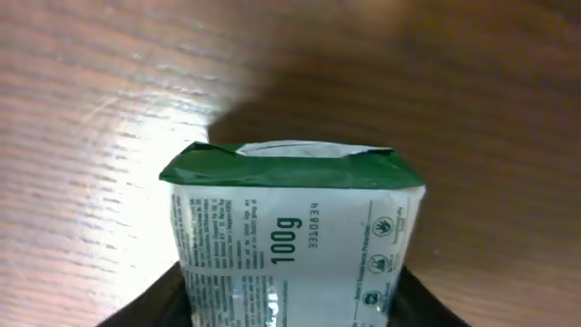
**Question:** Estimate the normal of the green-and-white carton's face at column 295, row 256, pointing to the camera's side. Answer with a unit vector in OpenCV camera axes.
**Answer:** [0.01, 0.34, -0.94]

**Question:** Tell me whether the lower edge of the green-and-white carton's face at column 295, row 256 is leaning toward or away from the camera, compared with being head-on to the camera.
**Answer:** Away

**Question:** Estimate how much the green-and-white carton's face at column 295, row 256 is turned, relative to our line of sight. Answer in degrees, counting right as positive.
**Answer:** 2

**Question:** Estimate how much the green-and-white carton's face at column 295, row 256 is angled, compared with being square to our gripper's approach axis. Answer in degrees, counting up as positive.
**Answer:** 5

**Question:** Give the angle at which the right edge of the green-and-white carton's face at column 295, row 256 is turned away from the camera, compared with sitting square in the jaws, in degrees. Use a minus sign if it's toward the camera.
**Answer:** 0

